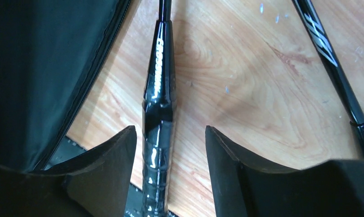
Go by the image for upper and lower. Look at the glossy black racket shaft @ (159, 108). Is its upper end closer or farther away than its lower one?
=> Closer
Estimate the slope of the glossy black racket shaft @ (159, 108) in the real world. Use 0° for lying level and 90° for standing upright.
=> 5 deg
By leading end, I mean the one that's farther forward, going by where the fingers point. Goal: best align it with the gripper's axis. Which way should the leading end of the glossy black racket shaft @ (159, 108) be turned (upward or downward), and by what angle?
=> Turn it 66 deg downward
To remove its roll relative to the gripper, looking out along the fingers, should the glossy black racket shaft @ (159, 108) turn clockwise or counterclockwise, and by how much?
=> Turn it 5 deg counterclockwise
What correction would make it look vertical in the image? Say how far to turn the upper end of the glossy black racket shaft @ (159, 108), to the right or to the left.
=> Turn it 3 deg to the left
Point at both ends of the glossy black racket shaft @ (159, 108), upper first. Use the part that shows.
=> (165, 0) and (153, 216)
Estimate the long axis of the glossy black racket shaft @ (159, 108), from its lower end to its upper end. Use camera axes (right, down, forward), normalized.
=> (0.10, -0.89, -0.44)
